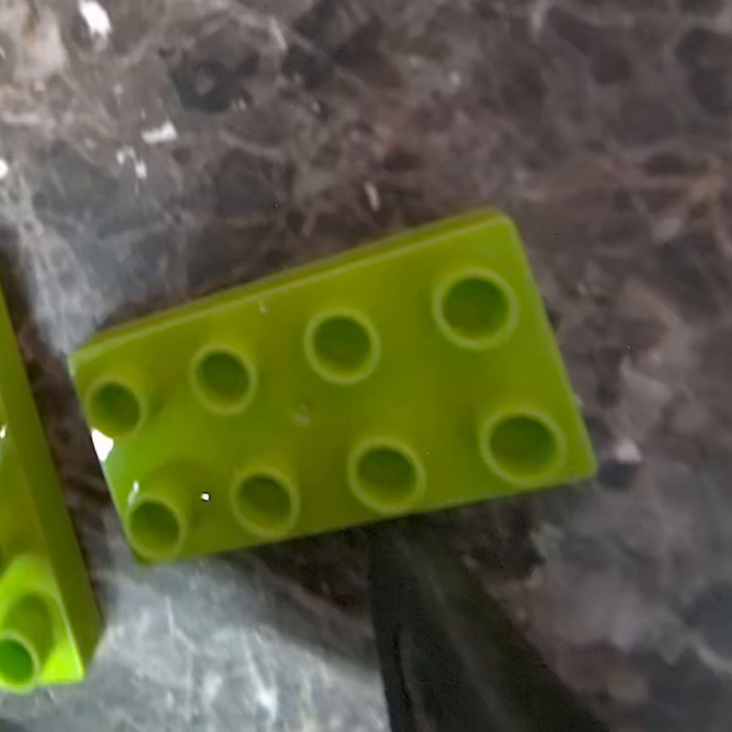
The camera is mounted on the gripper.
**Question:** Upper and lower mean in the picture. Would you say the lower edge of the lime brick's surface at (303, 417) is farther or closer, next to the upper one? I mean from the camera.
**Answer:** farther

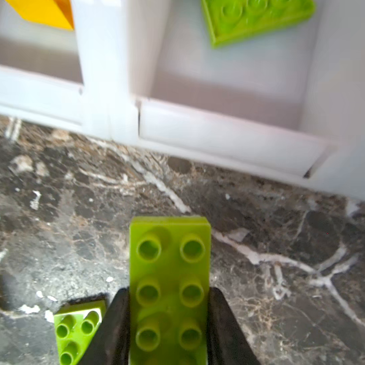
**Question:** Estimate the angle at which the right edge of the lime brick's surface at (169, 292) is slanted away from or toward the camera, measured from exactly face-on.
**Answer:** away by 3°

